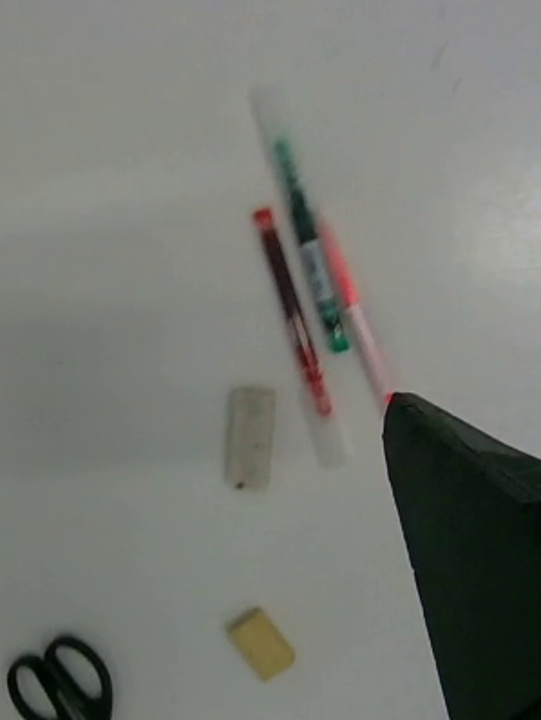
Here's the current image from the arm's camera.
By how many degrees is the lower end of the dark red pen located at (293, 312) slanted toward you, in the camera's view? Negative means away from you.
-3
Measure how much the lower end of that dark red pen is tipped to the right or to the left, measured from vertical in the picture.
Right by 18°
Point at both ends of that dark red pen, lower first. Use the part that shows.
(326, 417) and (260, 208)
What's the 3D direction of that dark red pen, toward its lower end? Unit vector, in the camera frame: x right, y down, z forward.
x=0.30, y=0.95, z=0.11
